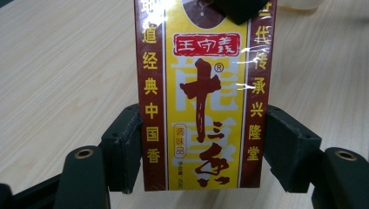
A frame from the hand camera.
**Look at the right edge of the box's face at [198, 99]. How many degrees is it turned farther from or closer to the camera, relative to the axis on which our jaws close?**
0 degrees

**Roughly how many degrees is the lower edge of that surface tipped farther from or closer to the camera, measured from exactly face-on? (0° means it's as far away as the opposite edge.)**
farther from the camera by 9 degrees

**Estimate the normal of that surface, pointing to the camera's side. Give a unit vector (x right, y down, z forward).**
x=0.00, y=0.19, z=-0.98

